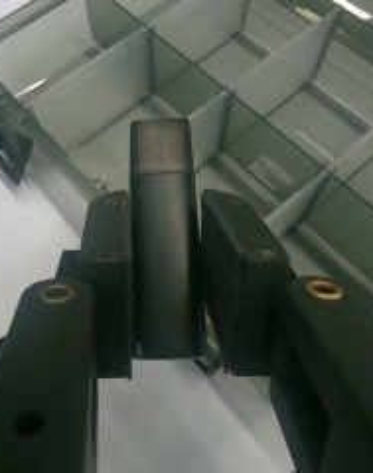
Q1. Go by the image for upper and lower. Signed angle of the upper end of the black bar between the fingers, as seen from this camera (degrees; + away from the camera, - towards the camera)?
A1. 13

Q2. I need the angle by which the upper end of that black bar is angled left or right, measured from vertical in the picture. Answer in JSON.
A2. {"direction": "left", "degrees": 2}

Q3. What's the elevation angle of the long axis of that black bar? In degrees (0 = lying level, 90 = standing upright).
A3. 11 degrees

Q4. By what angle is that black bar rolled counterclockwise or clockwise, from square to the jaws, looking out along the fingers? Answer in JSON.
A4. {"direction": "counterclockwise", "degrees": 2}

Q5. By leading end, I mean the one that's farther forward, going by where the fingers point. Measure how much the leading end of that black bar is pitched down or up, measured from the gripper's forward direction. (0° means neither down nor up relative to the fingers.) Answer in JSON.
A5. {"direction": "up", "degrees": 60}

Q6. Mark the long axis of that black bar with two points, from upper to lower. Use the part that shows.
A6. (x=159, y=120) and (x=169, y=357)

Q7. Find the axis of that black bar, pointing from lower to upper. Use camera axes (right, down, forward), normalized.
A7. x=-0.05, y=-0.98, z=0.22

